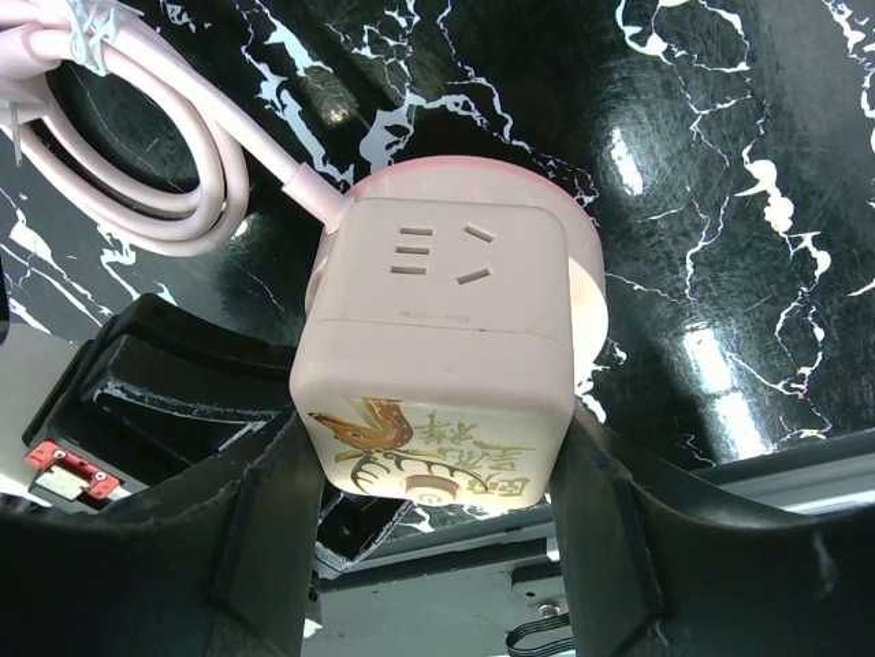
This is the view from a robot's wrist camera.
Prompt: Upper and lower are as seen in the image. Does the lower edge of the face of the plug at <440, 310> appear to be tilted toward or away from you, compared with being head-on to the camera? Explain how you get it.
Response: Normal (right, down, forward): (0.01, -0.56, -0.83)
Result: toward

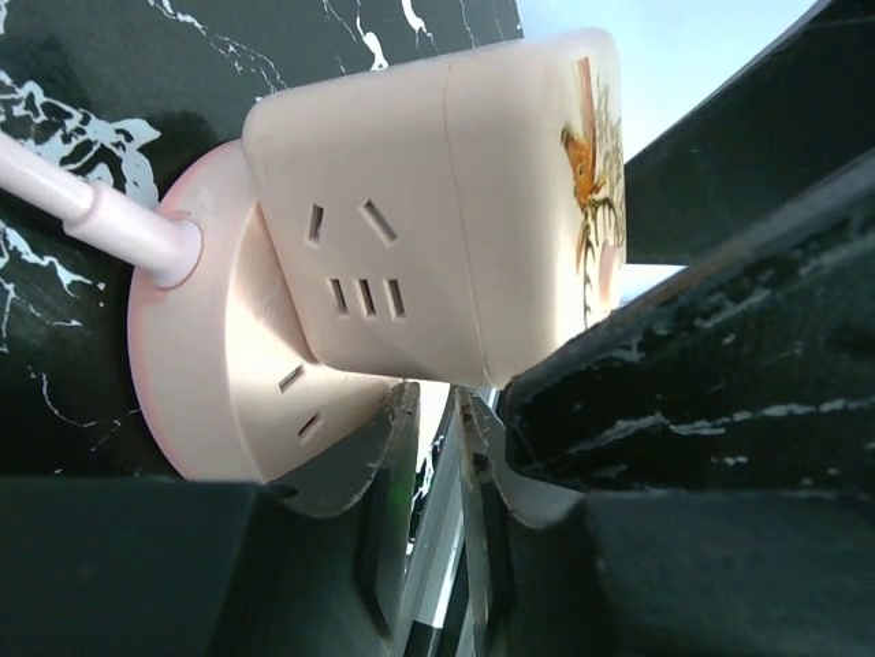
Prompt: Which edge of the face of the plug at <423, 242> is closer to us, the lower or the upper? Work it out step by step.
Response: Normal (right, down, forward): (-0.43, 0.47, -0.77)
Result: upper

